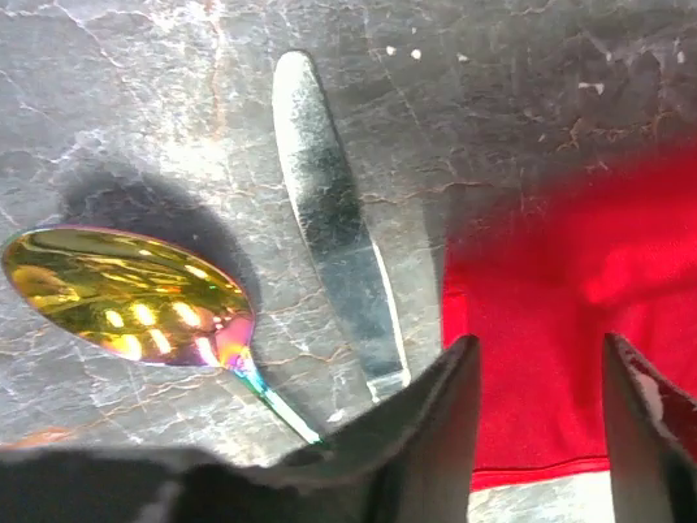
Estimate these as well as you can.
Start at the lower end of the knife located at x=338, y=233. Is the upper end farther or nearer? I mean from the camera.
nearer

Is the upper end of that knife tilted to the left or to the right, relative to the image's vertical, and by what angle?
to the left by 19 degrees

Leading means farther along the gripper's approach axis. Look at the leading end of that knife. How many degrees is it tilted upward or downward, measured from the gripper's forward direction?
upward by 69 degrees

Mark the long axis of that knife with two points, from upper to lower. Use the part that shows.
x=276, y=54 and x=394, y=395

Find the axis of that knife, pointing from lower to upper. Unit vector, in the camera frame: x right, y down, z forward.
x=-0.28, y=-0.87, z=-0.40

